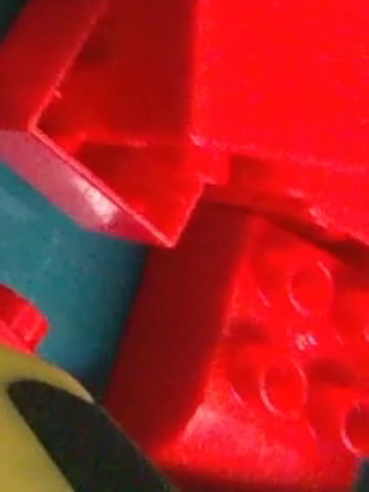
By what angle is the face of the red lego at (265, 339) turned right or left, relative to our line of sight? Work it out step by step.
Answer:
Normal (right, down, forward): (0.60, 0.06, -0.80)
Result: Right by 41°.
